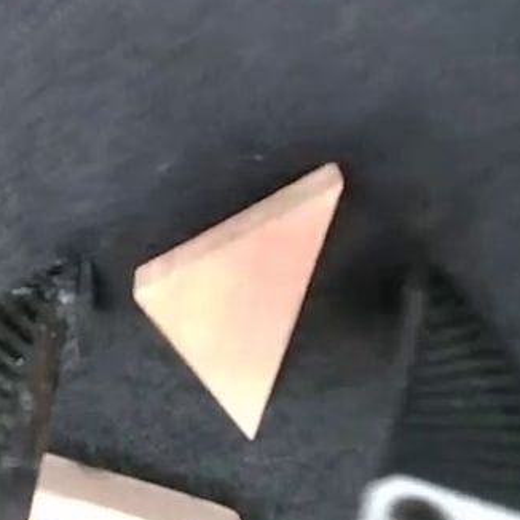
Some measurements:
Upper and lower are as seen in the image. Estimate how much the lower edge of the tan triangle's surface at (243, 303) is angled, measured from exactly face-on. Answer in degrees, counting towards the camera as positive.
-33
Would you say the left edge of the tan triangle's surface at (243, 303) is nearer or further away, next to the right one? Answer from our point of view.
nearer
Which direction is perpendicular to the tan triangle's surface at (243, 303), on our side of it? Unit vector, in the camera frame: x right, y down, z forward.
(0.17, 0.49, -0.86)
